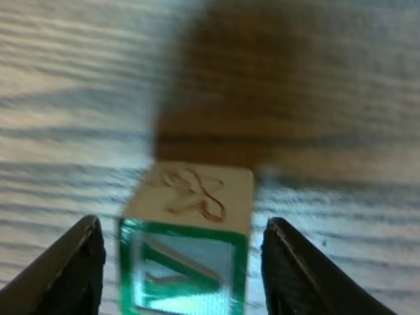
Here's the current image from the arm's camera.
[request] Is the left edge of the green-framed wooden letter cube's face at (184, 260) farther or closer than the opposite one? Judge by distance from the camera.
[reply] farther
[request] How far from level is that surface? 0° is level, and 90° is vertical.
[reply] 8 degrees
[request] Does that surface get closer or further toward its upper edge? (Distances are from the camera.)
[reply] closer
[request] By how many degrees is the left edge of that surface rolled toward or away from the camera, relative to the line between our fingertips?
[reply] 10 degrees away from the camera
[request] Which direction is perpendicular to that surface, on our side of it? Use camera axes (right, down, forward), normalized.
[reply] x=-0.10, y=0.28, z=-0.95
